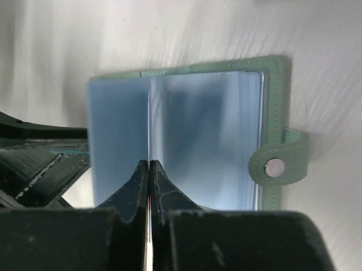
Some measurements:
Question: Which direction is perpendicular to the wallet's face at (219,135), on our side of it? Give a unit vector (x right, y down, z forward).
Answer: [-0.50, 0.17, -0.85]

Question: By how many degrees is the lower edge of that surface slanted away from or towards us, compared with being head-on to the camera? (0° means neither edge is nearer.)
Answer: 11 degrees away

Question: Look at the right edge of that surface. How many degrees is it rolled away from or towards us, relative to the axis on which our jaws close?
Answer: 37 degrees towards

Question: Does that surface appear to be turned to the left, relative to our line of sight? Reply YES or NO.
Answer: YES

